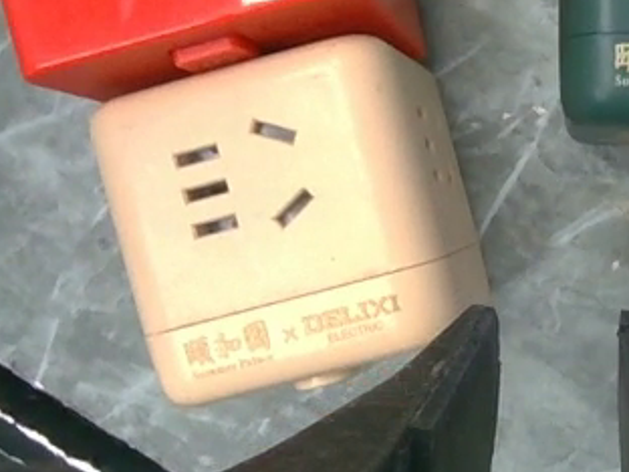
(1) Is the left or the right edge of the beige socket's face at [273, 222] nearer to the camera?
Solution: Right.
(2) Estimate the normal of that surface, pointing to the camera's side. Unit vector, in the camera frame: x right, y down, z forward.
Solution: (-0.32, 0.06, -0.94)
